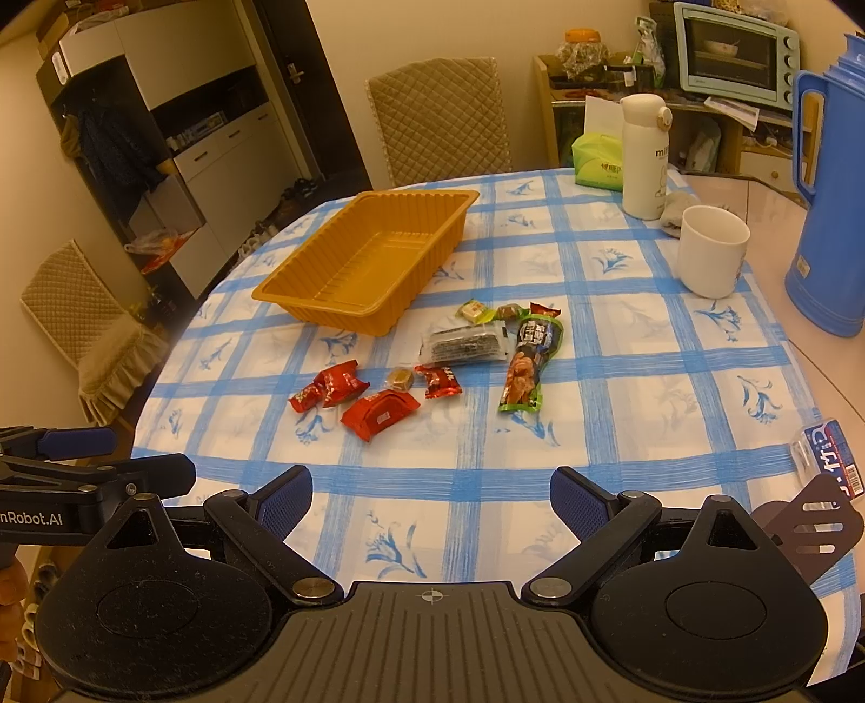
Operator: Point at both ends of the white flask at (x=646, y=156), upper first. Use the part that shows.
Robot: (x=646, y=93) and (x=642, y=219)
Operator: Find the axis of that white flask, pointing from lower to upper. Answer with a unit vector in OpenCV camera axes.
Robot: x=-0.21, y=-0.67, z=-0.71
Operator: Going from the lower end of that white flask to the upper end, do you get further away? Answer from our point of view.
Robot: no
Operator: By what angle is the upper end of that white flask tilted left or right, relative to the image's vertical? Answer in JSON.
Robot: {"direction": "right", "degrees": 2}
